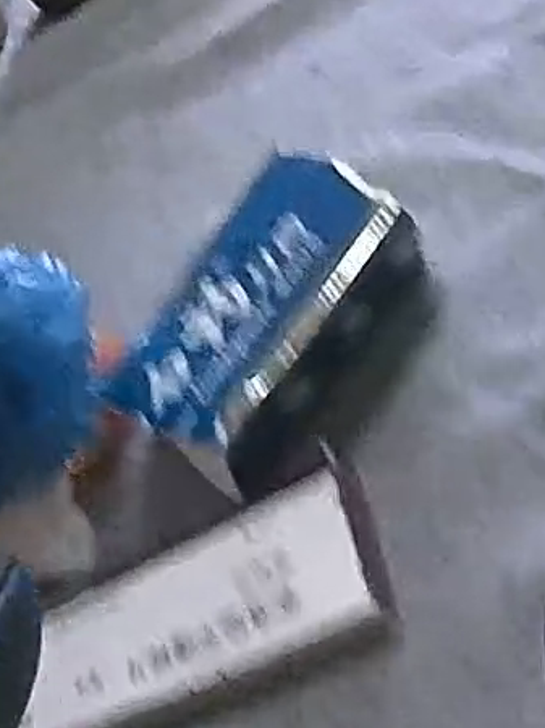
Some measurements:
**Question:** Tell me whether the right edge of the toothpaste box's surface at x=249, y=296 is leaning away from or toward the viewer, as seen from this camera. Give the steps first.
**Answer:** Normal (right, down, forward): x=-0.51, y=-0.47, z=-0.72
Result: toward

